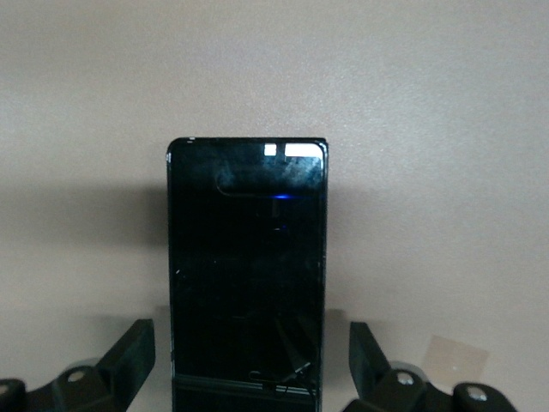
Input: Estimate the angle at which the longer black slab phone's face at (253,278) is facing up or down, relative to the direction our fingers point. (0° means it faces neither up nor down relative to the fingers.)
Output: up by 1 degree
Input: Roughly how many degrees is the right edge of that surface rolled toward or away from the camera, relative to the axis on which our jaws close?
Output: toward by 4 degrees
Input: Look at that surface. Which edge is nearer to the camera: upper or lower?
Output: upper
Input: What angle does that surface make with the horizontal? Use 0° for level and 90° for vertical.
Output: 2 degrees
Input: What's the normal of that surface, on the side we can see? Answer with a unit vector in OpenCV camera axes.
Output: x=-0.06, y=0.09, z=-0.99
